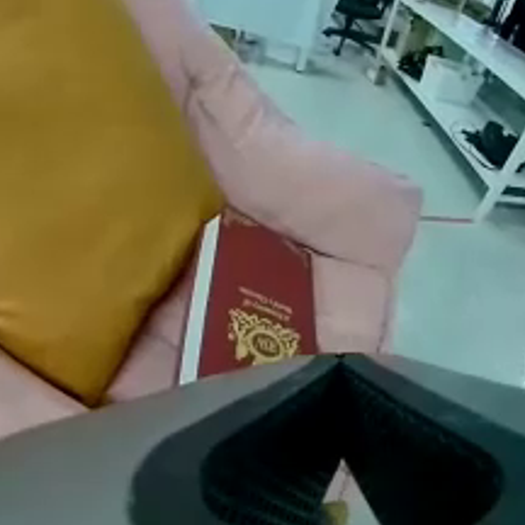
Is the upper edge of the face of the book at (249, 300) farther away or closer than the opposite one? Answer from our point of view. Farther away
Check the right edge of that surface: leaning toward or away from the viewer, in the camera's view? Away
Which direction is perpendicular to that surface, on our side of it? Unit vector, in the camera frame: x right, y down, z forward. (0.63, -0.42, -0.65)
